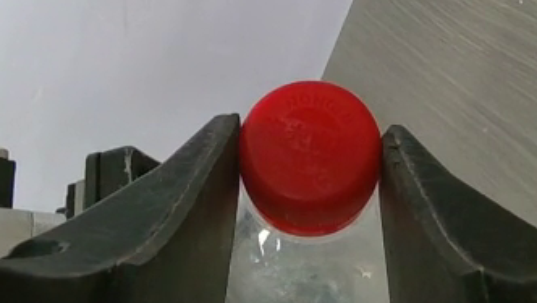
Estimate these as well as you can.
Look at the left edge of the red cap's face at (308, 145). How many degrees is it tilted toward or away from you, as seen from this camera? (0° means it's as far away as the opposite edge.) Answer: 1 deg away from me
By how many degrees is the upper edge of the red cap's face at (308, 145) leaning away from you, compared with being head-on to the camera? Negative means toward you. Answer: 26
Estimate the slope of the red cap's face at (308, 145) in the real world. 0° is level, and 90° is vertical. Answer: 60 deg
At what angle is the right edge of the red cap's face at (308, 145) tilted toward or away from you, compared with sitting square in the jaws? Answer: 0 deg
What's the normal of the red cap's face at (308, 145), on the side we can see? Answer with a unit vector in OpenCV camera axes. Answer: [-0.07, -0.43, -0.90]
